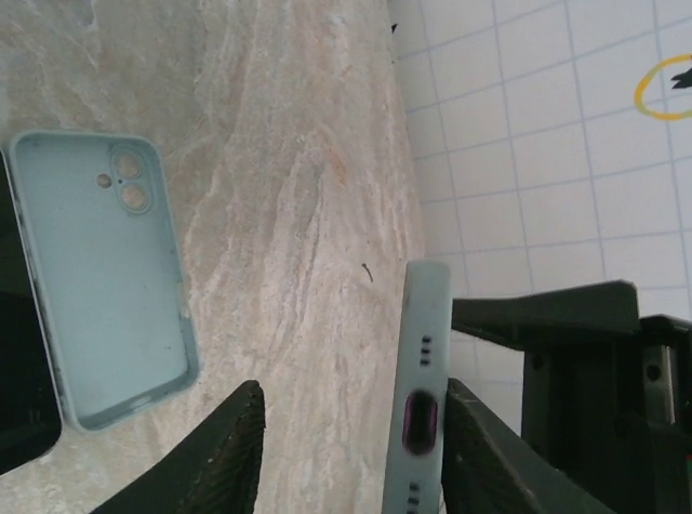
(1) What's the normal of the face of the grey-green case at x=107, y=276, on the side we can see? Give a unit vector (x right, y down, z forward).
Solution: (0.81, -0.08, -0.57)
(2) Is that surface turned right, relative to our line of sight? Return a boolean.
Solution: true
